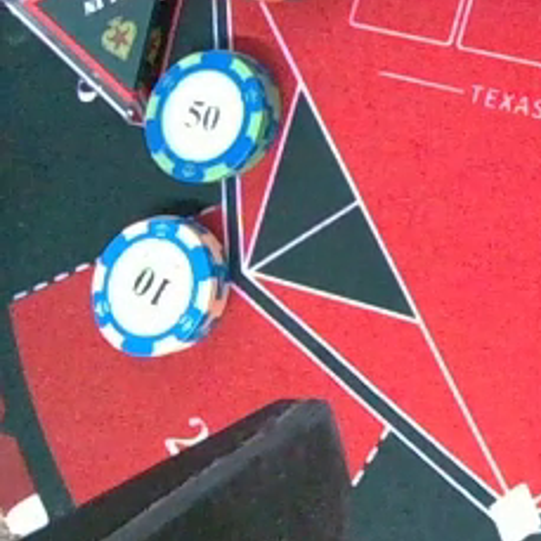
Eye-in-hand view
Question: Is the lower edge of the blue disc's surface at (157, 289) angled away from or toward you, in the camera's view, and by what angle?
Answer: 1 degree toward

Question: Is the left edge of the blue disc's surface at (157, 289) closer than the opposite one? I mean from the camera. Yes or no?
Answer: no

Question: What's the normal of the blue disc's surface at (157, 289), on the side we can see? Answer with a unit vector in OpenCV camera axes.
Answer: x=-0.60, y=-0.03, z=-0.80

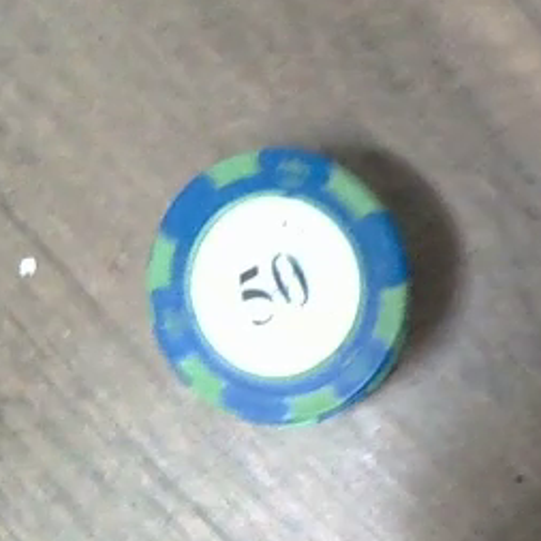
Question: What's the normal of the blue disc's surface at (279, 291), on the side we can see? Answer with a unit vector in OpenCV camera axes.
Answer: x=-0.42, y=-0.02, z=-0.91

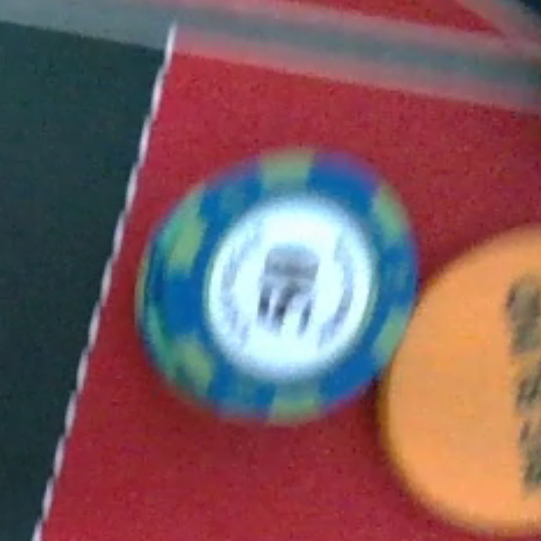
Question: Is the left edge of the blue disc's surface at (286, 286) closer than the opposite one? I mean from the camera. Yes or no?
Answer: yes

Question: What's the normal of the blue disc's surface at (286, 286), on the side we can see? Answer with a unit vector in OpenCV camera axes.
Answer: x=0.44, y=-0.07, z=-0.89

